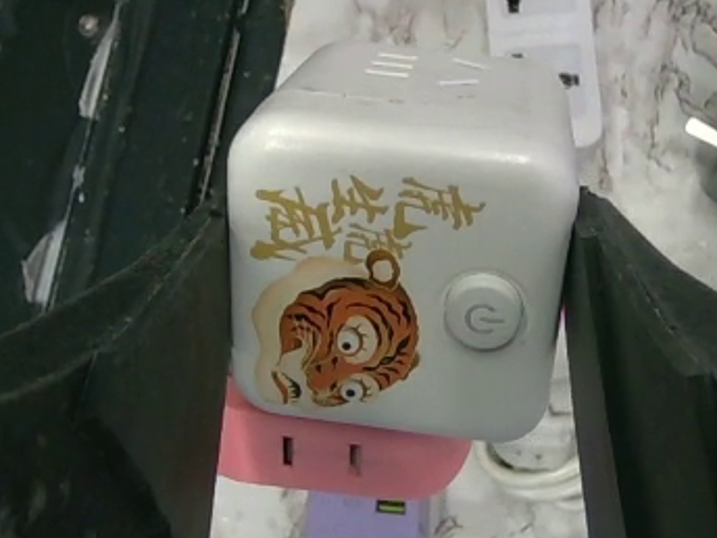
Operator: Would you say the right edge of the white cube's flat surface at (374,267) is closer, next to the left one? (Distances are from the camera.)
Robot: Yep.
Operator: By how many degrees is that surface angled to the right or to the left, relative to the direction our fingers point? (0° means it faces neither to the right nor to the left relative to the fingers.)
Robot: 3° to the left.
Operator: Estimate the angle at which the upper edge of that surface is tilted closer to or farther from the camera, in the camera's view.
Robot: 28° closer to the camera.
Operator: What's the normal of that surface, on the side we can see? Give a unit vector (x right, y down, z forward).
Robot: (-0.15, 0.47, -0.87)
